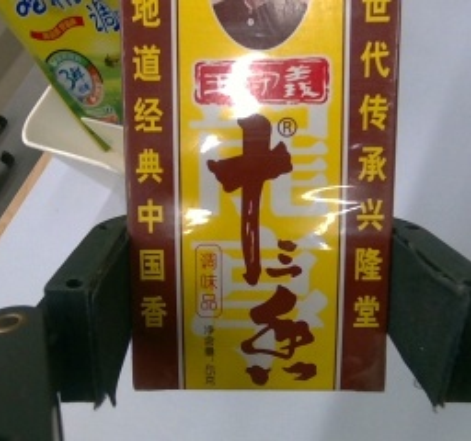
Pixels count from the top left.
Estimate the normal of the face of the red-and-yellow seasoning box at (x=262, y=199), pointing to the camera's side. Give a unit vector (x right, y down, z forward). x=-0.01, y=0.13, z=-0.99
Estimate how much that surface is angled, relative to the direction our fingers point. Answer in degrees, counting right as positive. -3
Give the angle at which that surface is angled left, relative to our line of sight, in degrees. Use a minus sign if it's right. -3
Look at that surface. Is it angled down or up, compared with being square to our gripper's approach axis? up
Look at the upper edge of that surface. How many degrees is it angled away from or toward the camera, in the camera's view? toward by 4°
